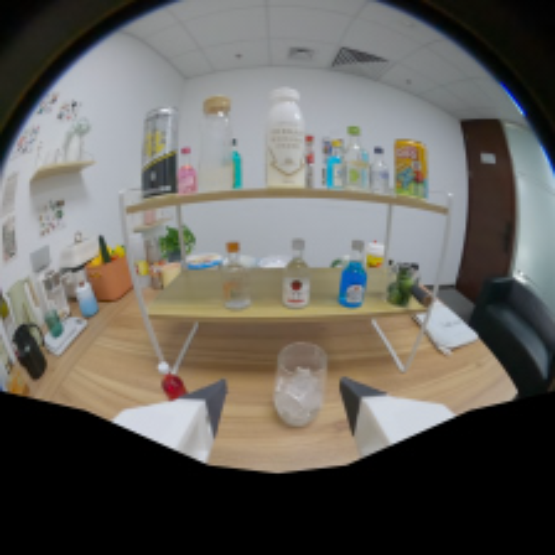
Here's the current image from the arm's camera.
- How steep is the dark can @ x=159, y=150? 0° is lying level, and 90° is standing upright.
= 88°
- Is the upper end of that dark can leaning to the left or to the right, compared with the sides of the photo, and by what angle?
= to the right by 4°
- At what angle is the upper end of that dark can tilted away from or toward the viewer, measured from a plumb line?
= 0°
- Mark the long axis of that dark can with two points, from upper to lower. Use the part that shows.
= x=164, y=108 and x=159, y=194
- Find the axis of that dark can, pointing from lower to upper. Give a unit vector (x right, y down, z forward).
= [0.02, -0.92, -0.38]
